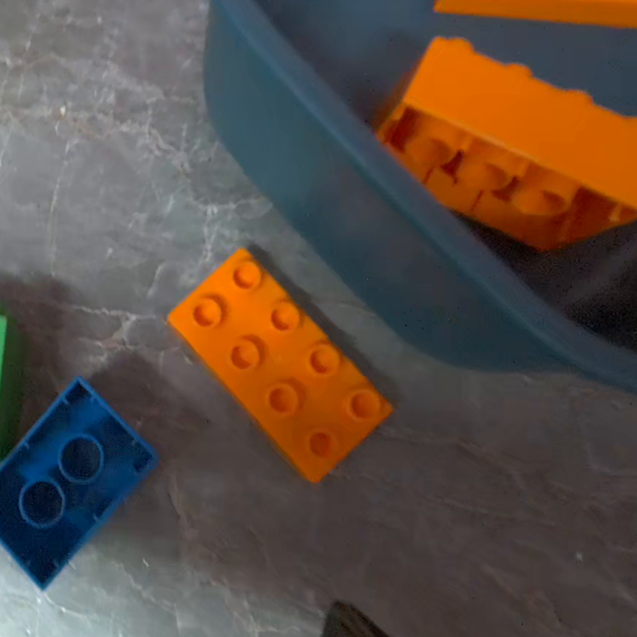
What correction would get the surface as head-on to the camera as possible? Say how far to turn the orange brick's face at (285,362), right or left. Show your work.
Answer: Normal (right, down, forward): x=0.35, y=-0.20, z=-0.91
Result: Turn it 18 degrees left.
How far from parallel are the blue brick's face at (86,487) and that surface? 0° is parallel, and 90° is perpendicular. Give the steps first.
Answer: Normal (right, down, forward): x=0.35, y=-0.25, z=-0.90
Other normal: x=0.35, y=-0.20, z=-0.91
Result: 3 degrees.
